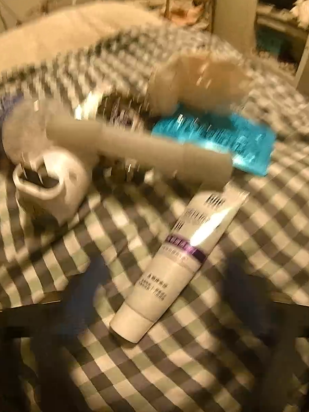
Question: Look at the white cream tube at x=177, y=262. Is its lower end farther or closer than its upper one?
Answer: closer

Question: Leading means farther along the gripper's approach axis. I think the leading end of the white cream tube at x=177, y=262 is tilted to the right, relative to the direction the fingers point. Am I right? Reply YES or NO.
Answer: YES

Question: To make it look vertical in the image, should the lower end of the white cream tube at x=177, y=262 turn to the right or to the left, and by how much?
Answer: turn it right by 34 degrees

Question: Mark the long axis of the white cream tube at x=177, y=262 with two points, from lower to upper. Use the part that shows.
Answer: x=121, y=339 and x=228, y=180

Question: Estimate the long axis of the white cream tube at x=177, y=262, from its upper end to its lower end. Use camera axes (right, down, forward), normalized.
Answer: x=-0.57, y=0.72, z=-0.39

